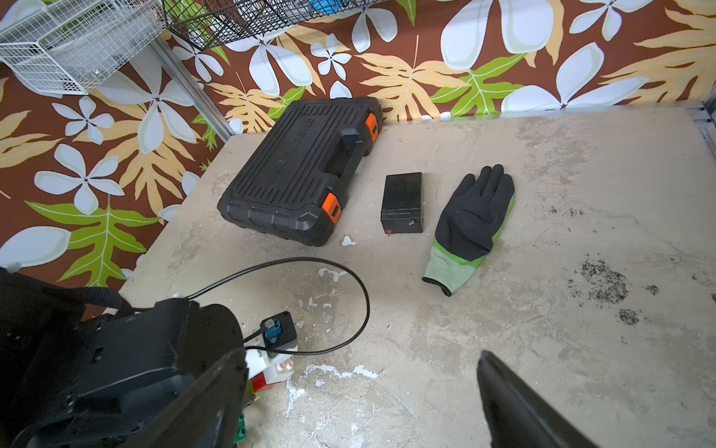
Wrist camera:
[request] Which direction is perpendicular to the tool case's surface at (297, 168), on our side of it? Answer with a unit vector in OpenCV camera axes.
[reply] (-0.28, -0.55, -0.79)
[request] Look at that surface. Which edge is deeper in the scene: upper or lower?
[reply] upper
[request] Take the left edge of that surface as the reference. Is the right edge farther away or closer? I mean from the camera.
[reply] closer
